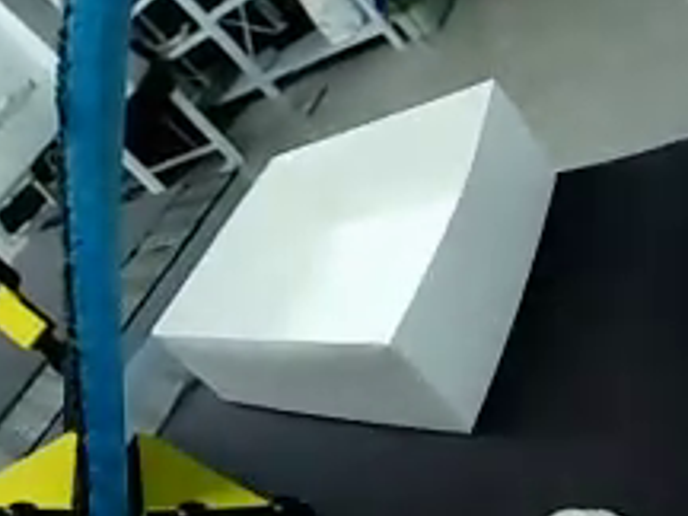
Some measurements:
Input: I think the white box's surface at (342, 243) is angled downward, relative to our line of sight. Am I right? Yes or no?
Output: No.
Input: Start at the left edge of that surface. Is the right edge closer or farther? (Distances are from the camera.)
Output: Closer.
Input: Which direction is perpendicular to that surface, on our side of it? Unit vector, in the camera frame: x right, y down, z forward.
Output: [-0.59, -0.64, -0.49]
